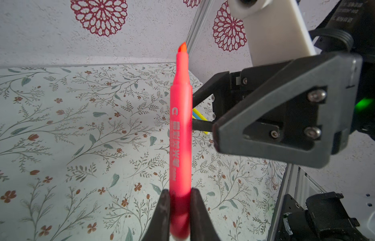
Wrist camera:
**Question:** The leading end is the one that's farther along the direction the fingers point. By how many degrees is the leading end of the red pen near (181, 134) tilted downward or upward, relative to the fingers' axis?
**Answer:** up by 63°

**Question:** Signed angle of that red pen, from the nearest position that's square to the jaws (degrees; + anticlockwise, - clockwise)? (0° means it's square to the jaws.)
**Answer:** -1

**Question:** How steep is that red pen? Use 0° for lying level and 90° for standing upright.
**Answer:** 41°

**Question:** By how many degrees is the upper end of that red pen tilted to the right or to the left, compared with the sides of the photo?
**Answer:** right by 1°

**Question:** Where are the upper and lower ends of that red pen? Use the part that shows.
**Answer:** (182, 42) and (179, 239)

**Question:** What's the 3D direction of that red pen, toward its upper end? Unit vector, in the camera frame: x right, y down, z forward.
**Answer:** (0.01, -1.00, 0.01)

